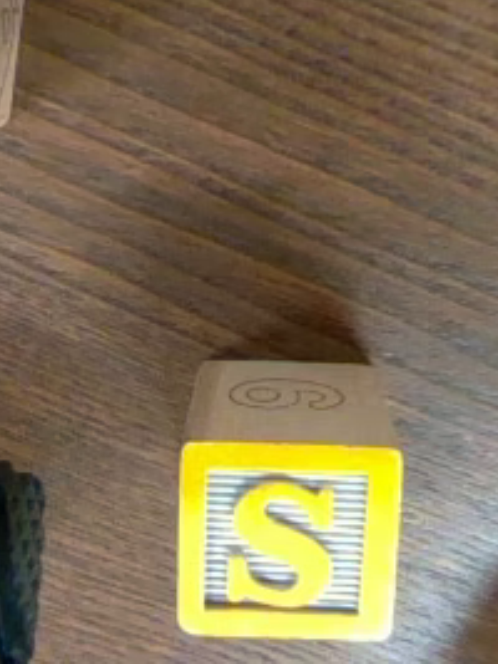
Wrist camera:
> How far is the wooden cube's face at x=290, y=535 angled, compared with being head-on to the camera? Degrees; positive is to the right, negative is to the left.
0
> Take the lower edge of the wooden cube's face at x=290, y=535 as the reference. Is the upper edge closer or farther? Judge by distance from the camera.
Closer.
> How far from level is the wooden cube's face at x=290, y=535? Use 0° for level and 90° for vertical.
2°.
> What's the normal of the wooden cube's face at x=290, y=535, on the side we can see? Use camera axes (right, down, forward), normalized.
x=-0.04, y=0.28, z=-0.96
